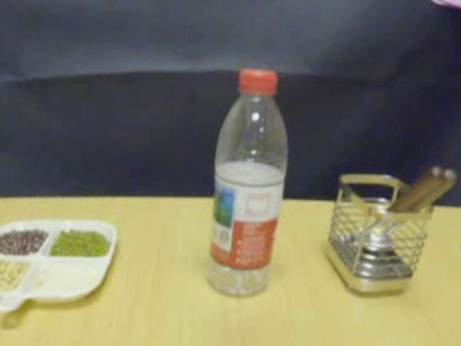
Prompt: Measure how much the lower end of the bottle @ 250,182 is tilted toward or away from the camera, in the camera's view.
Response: 15 deg away

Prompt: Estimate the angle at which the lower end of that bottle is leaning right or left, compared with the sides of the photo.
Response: 6 deg left

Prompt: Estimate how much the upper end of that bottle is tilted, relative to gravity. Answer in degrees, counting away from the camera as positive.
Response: 7

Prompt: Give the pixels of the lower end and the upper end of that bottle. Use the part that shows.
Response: 236,295 and 259,69

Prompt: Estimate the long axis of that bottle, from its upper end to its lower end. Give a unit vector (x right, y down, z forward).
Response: (-0.08, 0.97, 0.22)

